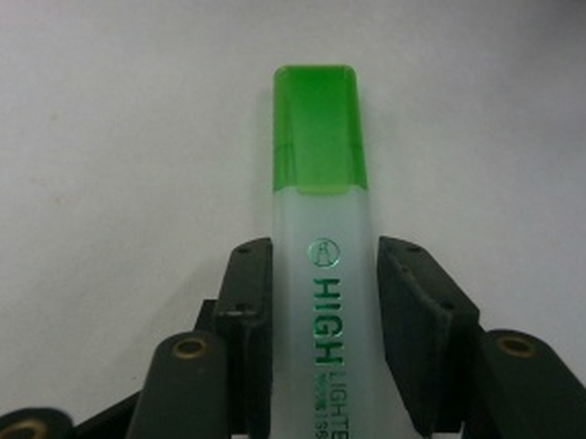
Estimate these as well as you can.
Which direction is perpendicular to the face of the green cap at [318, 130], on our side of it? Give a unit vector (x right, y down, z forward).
(-0.03, -0.42, -0.91)
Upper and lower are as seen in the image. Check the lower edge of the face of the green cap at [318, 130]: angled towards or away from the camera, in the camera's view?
Towards the camera.
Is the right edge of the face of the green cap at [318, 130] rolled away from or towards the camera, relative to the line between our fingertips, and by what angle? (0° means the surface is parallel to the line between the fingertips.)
2° towards the camera.
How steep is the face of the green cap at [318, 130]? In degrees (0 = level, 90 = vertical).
2°.
